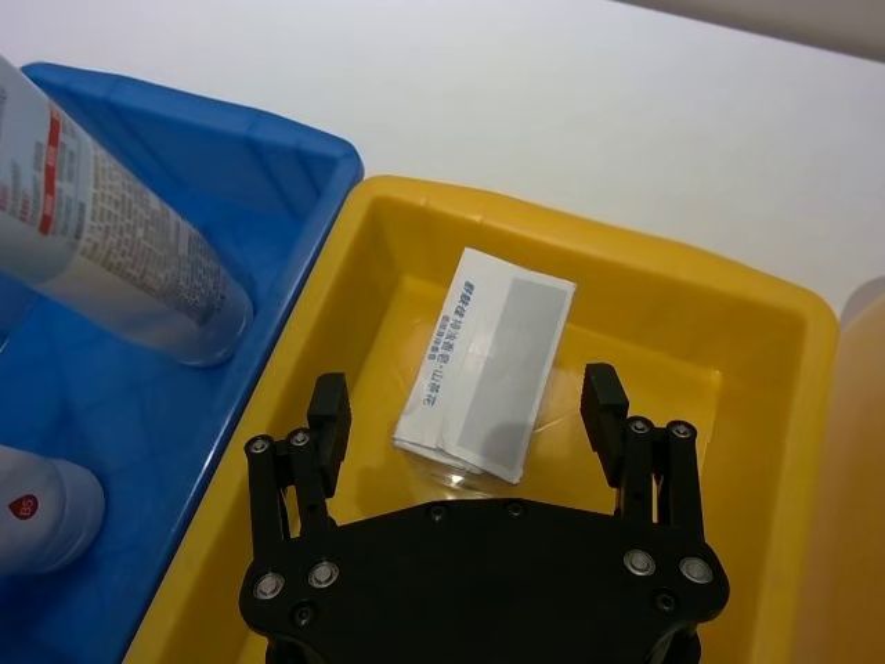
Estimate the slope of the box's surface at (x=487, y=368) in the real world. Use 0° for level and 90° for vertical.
5 deg
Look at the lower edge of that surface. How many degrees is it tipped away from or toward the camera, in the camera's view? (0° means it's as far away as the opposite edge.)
toward by 14 deg
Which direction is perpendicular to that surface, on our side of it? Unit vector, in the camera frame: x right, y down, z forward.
x=-0.01, y=-0.30, z=-0.95
